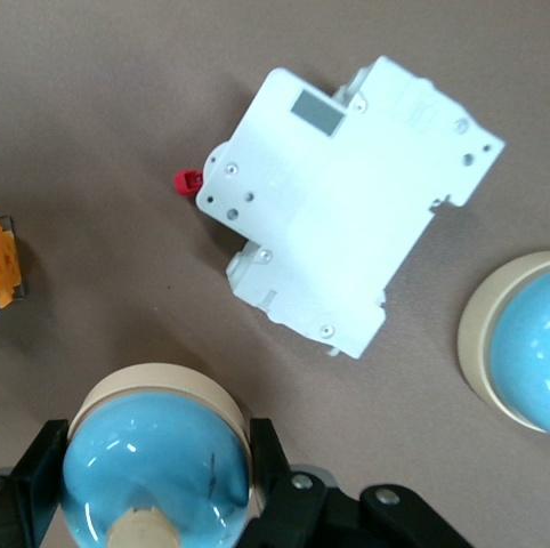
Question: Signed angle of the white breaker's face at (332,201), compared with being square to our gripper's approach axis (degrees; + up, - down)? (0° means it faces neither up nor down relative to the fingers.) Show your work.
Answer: Normal (right, down, forward): (0.15, 0.14, -0.98)
Fingers: (-0.20, -0.11, 0.97)
Result: -2

